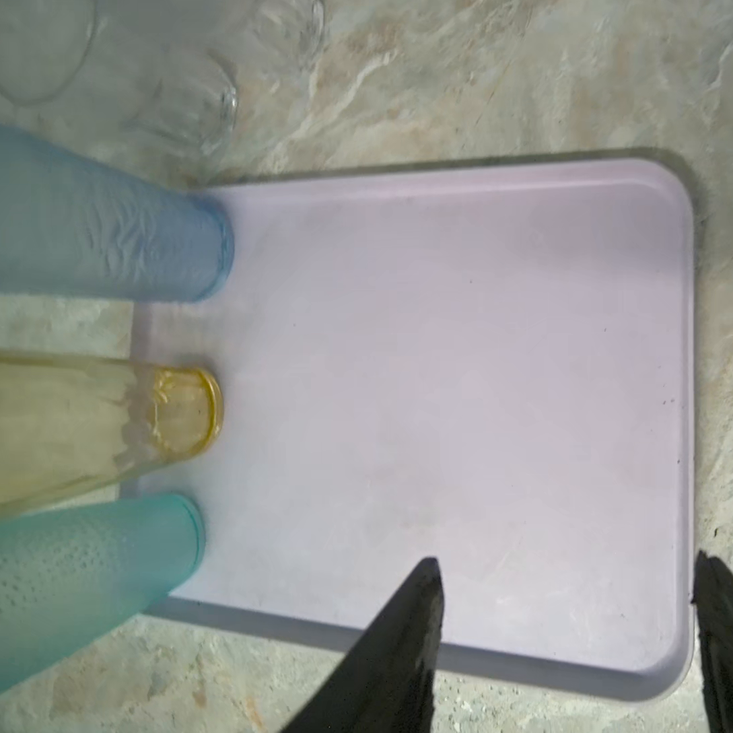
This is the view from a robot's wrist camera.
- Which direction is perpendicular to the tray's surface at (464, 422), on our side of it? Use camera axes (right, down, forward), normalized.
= x=-0.58, y=0.01, z=-0.81
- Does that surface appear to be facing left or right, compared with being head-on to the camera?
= Left
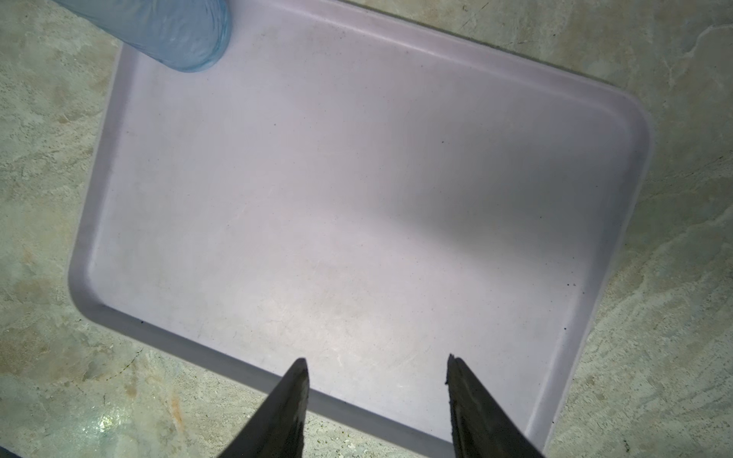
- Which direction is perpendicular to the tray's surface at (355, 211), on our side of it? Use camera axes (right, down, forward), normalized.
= x=-0.10, y=0.05, z=-0.99
